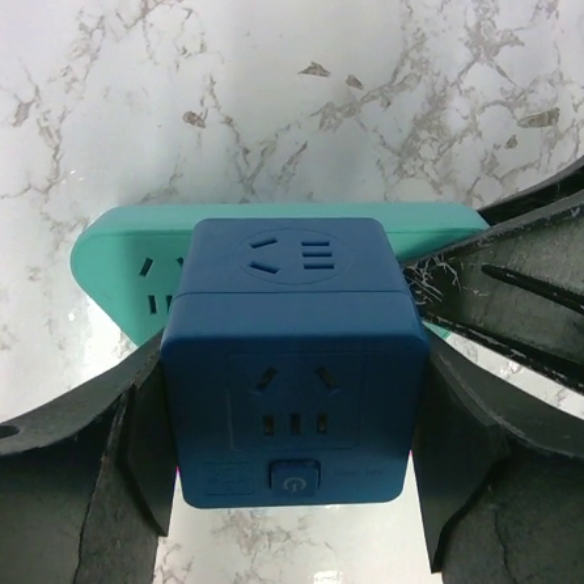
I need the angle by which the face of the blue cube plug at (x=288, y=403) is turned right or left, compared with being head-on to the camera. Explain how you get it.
Normal (right, down, forward): [0.04, 0.49, -0.87]
Result: Right by 3 deg
